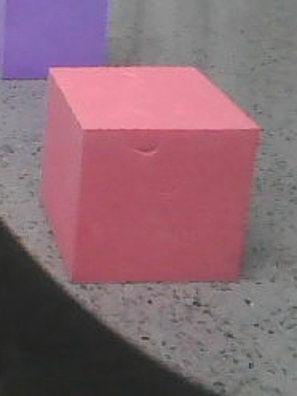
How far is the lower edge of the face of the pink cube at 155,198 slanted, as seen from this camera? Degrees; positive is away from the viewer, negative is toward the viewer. 30
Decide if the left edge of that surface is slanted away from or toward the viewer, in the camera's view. toward
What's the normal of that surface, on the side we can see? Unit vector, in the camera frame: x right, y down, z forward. x=0.26, y=0.48, z=-0.84
